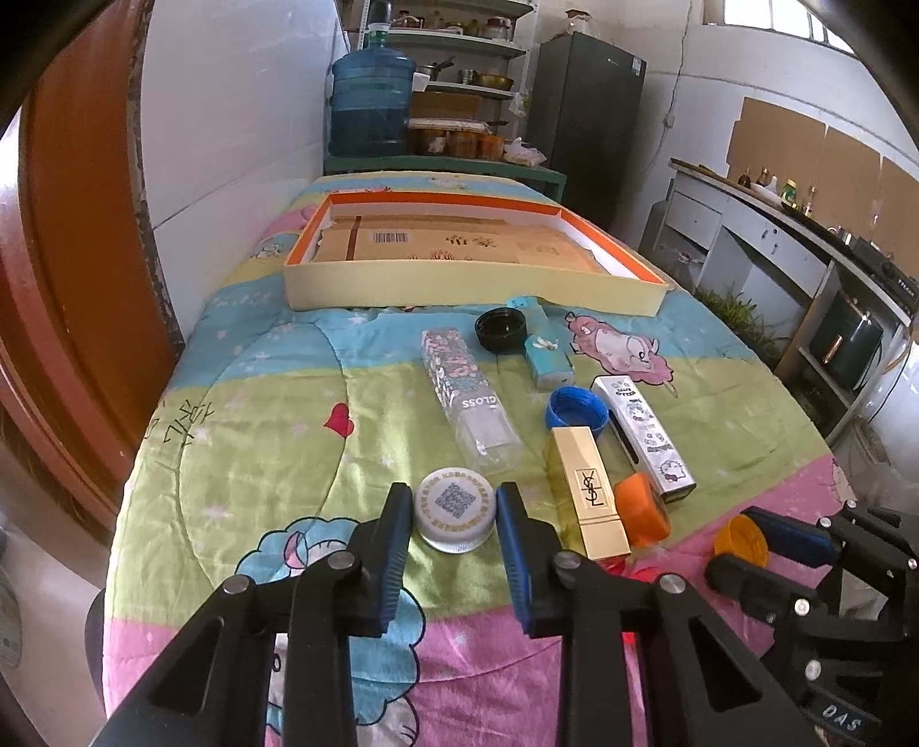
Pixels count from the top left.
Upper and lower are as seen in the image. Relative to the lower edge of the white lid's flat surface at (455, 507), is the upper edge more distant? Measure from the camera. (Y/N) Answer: Y
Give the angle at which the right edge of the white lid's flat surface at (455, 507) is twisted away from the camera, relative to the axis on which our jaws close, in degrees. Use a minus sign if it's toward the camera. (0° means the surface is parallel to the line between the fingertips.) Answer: 1
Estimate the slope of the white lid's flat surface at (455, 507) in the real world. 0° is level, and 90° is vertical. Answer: 11 degrees
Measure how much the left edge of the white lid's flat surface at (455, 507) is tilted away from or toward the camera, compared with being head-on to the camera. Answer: Toward the camera by 2 degrees
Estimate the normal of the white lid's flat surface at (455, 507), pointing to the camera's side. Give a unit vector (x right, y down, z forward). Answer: x=0.05, y=-0.64, z=-0.77
